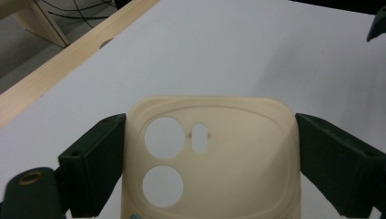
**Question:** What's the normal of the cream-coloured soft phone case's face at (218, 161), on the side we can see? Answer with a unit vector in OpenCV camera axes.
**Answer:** (-0.01, -0.16, -0.99)

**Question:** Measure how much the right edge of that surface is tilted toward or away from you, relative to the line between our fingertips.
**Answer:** 0°

